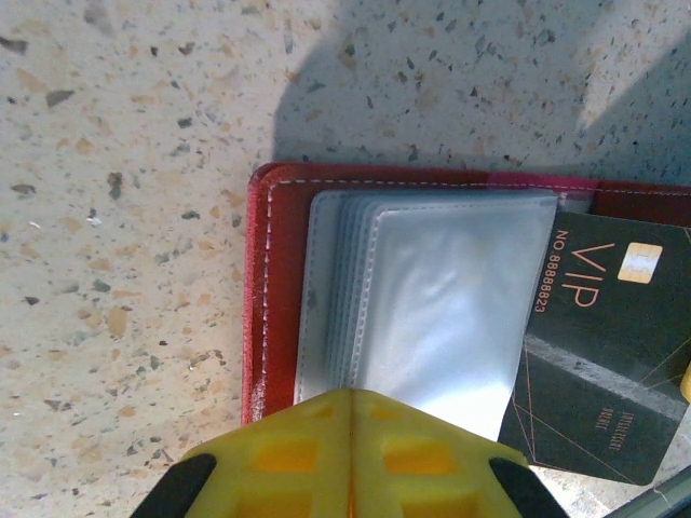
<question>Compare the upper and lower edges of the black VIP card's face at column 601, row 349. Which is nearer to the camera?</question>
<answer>upper</answer>
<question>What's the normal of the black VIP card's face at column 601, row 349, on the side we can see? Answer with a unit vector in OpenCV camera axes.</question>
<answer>[-0.04, 0.31, -0.95]</answer>
